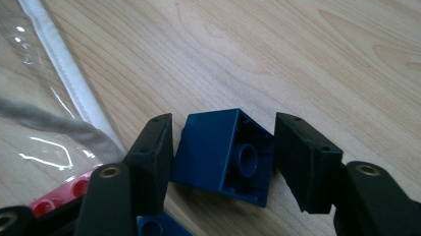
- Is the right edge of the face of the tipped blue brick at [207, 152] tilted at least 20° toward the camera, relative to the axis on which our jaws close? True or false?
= True.
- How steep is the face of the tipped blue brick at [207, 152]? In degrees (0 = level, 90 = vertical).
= 38°.
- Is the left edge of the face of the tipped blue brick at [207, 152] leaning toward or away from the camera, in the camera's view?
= Away.
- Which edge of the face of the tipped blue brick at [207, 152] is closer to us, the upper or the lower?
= Lower.
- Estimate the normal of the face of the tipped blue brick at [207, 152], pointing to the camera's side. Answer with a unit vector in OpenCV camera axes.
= [-0.57, -0.46, -0.68]
